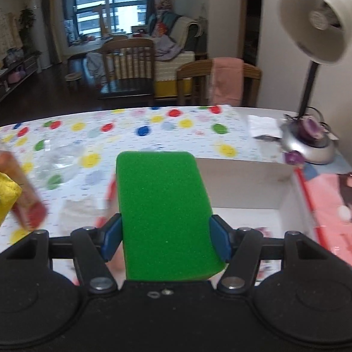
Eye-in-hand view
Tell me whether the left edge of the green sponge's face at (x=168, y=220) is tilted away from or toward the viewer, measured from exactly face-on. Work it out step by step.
Normal (right, down, forward): (0.19, -0.59, -0.78)
Result: Toward the viewer.
